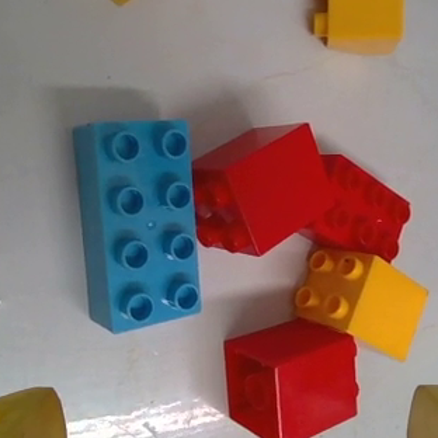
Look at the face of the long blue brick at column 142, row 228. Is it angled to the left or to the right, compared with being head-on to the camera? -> To the right.
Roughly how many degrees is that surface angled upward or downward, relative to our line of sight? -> Downward by 6 deg.
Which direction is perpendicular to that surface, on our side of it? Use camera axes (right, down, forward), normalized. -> [0.54, 0.08, -0.84]
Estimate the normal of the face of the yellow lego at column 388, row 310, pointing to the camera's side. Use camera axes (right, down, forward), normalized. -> [0.54, 0.06, -0.84]
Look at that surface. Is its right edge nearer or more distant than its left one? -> More distant.
